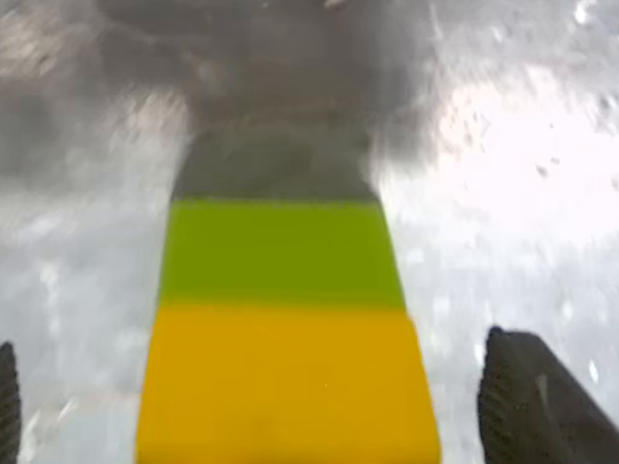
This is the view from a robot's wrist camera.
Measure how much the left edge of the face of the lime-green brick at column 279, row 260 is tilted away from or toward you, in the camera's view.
Toward by 4 deg.

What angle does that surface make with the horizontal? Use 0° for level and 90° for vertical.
89 deg.

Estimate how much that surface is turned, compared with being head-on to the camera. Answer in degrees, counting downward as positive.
-52

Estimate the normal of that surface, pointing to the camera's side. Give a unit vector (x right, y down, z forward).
(0.06, -0.81, -0.59)

